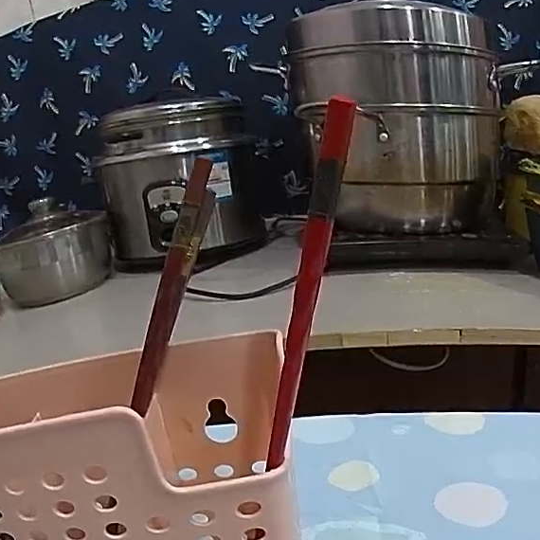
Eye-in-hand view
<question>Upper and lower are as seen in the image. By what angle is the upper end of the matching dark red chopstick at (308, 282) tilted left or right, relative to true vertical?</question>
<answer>16 degrees right</answer>
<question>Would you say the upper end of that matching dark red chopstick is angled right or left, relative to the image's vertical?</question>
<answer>right</answer>
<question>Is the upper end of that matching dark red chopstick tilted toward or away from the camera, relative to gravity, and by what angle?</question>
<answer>6 degrees toward</answer>
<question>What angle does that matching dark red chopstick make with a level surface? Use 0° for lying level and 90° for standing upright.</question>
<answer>73 degrees</answer>
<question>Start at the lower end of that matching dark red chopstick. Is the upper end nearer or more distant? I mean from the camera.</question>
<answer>nearer</answer>
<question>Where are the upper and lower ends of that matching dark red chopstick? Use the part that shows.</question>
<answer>(344, 97) and (272, 472)</answer>
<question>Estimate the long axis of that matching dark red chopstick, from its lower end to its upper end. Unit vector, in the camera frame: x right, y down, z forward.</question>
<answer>x=0.14, y=-0.93, z=-0.35</answer>
